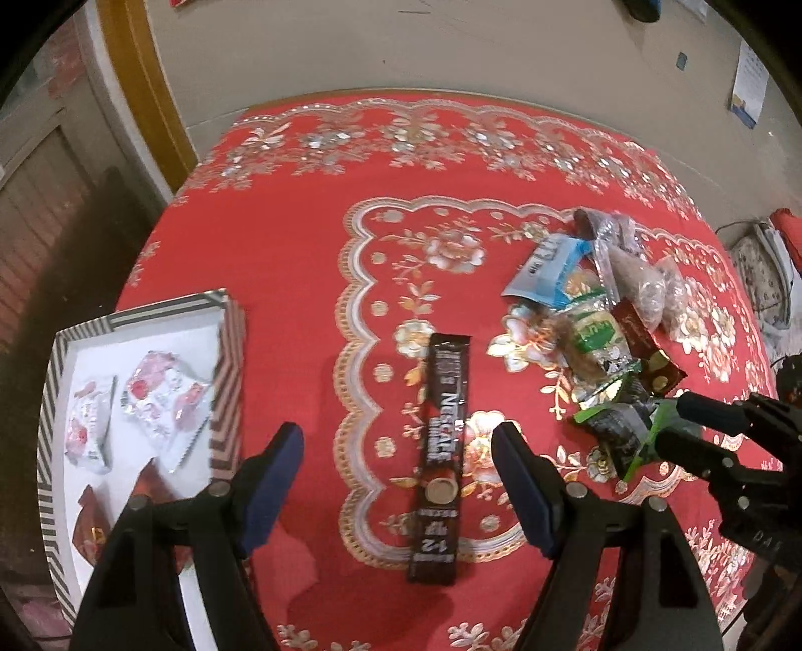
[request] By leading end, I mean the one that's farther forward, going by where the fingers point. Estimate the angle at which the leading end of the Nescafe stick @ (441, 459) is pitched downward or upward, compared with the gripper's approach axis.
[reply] Upward by 51°
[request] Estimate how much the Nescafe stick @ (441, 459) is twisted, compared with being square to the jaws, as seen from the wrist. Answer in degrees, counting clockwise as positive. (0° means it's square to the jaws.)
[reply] 7
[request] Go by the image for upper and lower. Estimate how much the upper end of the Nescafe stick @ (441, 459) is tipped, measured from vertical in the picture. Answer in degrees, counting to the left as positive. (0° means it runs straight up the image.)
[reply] -5
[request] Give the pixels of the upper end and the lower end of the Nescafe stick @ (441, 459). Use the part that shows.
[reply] (448, 333) and (427, 584)
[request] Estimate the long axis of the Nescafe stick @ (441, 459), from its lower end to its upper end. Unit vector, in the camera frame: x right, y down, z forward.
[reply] x=0.10, y=-0.88, z=0.46
